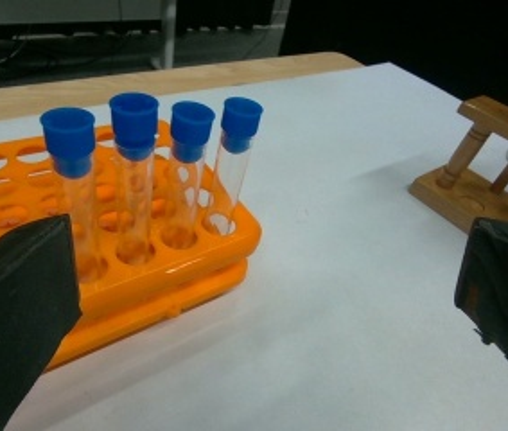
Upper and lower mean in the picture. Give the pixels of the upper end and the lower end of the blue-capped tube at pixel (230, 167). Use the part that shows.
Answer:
(244, 98) and (216, 233)
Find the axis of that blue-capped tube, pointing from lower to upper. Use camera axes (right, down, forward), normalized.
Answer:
(0.21, -0.72, -0.66)
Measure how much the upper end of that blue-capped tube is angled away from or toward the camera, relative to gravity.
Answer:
0 degrees.
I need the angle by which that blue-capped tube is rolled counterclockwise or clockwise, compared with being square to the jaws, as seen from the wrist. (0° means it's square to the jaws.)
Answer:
10 degrees clockwise.
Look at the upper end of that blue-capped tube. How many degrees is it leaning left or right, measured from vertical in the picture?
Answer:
12 degrees right.
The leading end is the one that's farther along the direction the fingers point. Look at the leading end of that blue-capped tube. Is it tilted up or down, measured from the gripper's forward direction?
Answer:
Down.
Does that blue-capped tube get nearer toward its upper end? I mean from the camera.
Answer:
Yep.
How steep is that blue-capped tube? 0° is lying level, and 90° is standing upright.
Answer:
90 degrees.
